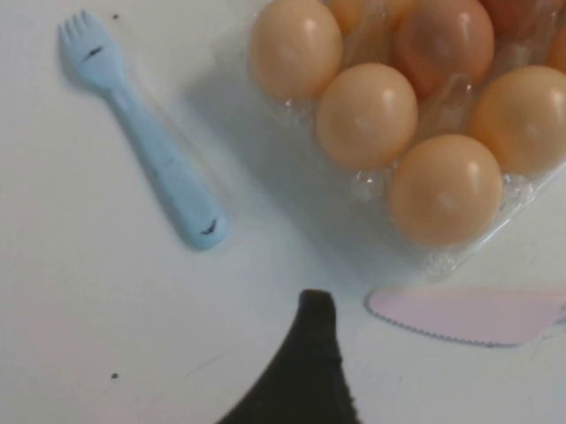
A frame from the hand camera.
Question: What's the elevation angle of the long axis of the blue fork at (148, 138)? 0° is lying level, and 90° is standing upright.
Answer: 1°

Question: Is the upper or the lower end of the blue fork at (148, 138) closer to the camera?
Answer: the lower end

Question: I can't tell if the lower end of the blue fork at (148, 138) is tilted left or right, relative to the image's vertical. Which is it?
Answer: right

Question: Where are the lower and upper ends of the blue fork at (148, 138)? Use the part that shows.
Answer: (216, 244) and (70, 17)

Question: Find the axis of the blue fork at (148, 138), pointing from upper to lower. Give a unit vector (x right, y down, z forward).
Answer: (0.54, 0.79, -0.29)

